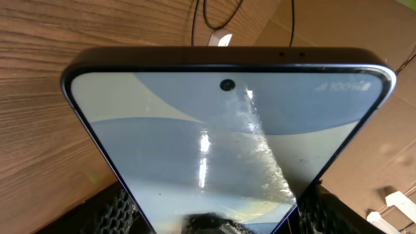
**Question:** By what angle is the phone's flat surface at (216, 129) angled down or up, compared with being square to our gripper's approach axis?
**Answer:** 16° down.

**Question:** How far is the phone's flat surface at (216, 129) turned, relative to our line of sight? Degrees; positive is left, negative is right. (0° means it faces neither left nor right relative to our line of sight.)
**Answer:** 0

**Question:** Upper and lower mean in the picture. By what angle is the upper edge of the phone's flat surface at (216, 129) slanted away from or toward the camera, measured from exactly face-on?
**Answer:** 46° toward the camera.

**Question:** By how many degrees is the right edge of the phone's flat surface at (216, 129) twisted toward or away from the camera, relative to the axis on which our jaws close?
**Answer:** 1° toward the camera.

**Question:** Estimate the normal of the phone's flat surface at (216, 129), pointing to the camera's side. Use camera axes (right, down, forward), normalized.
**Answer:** (-0.02, 0.67, -0.74)

